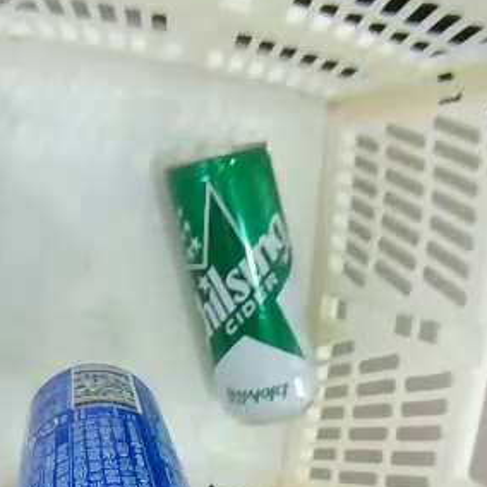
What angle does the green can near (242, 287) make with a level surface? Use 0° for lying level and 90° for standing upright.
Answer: 3 degrees.
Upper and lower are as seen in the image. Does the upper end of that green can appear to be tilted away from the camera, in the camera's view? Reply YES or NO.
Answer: NO
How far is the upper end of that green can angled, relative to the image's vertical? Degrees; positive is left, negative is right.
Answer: 13
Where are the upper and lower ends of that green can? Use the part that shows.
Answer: (208, 156) and (270, 420)
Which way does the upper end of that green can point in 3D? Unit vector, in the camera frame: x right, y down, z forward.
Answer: [-0.23, -0.97, -0.08]
